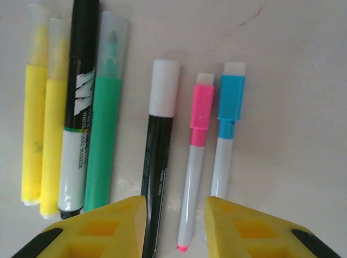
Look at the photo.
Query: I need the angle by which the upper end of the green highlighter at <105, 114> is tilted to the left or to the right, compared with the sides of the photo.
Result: to the right by 6 degrees
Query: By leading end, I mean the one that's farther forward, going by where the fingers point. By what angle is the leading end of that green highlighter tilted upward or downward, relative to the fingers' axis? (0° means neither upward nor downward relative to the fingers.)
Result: upward by 73 degrees
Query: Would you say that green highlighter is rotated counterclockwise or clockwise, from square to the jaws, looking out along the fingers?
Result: clockwise
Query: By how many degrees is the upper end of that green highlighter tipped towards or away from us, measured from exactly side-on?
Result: towards us by 9 degrees
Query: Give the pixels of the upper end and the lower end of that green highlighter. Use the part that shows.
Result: <116, 13> and <95, 211>
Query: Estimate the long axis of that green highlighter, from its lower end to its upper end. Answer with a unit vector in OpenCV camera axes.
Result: x=0.16, y=-0.97, z=-0.16
